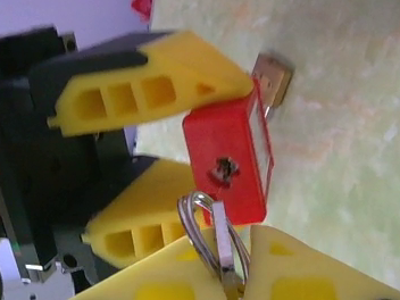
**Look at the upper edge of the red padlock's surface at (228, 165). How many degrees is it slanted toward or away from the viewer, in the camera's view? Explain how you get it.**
Normal (right, down, forward): [-0.25, 0.39, -0.89]
Result: toward by 25°

